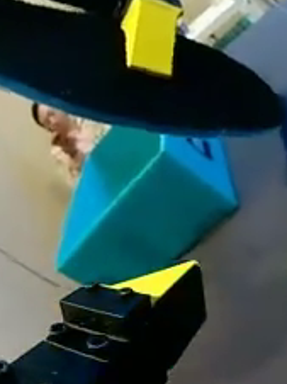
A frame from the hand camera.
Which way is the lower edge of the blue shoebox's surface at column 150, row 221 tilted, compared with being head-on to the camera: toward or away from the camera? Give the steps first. Normal (right, down, forward): (-0.03, 0.60, -0.80)
Result: Away from the camera
